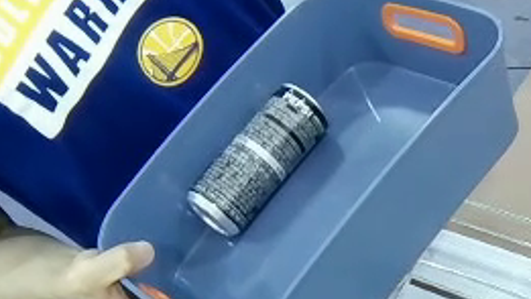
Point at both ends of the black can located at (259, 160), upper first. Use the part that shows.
(312, 96) and (209, 226)
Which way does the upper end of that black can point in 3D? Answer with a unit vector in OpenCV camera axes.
x=0.61, y=-0.78, z=0.16
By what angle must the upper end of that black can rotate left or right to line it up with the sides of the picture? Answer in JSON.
{"turn": "left", "degrees": 38}
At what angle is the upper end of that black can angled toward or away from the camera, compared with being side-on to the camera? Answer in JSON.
{"direction": "away", "degrees": 8}
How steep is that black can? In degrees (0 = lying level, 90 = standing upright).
4°.
